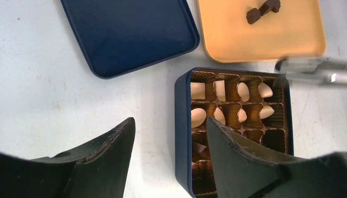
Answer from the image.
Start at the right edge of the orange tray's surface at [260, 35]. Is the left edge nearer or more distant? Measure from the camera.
nearer
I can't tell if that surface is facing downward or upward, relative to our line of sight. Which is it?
upward
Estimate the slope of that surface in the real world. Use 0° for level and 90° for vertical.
0°
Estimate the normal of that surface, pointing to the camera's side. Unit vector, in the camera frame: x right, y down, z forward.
(0.29, -0.09, -0.95)
